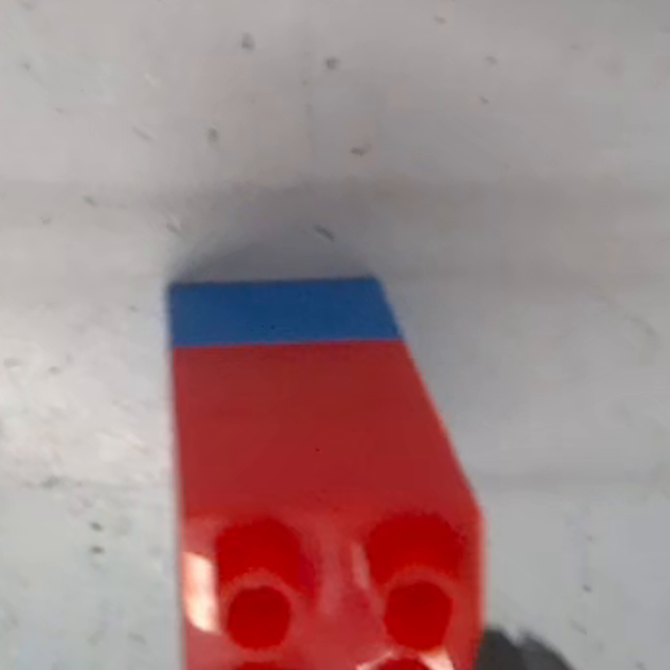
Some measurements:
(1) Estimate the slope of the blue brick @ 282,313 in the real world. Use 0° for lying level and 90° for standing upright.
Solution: 0°
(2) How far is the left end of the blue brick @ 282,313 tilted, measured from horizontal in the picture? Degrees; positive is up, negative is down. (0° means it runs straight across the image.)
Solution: -2
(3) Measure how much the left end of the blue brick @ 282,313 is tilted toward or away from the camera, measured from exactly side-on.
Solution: 5° toward the camera
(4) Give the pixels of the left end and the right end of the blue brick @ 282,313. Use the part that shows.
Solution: 169,317 and 397,308
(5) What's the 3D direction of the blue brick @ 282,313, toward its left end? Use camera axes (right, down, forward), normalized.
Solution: [-0.99, 0.06, -0.12]
